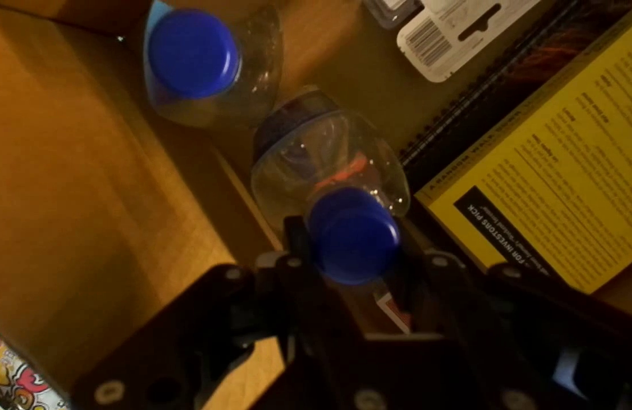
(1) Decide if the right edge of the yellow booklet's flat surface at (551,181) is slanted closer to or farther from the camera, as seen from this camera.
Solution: Farther.
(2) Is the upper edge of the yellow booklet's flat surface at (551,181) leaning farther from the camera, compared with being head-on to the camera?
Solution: No.
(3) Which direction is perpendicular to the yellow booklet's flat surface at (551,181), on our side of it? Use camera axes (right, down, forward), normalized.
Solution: x=0.08, y=0.26, z=-0.96
